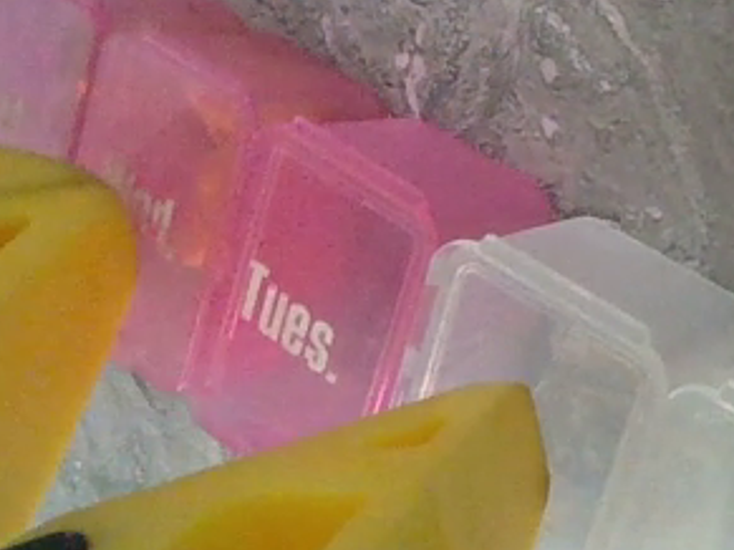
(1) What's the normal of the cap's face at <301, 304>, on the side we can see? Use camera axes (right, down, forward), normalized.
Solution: [-0.69, 0.13, -0.71]
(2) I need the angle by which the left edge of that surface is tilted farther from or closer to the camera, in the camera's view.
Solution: Farther by 47 deg
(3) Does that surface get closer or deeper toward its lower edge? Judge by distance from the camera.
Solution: Deeper
